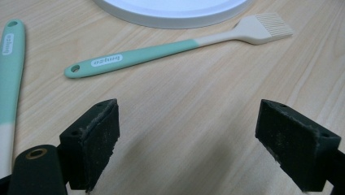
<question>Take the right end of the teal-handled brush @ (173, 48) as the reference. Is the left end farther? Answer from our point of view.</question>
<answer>nope</answer>
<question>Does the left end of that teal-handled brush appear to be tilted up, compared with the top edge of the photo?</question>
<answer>nope</answer>
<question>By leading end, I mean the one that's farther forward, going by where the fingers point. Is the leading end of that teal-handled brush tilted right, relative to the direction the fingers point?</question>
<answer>yep</answer>
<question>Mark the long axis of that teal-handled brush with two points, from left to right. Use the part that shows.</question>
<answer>(64, 73) and (292, 20)</answer>
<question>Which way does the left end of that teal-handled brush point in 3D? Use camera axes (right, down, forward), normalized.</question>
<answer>(-0.94, 0.27, -0.19)</answer>
